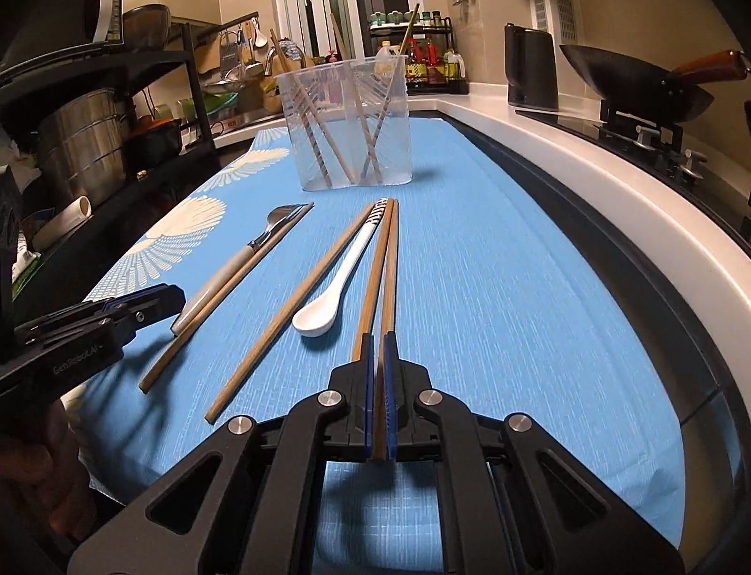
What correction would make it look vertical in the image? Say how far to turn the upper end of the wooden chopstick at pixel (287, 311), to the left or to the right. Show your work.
Ends: upper (373, 204); lower (207, 421)
Result: Turn it to the left by 37°
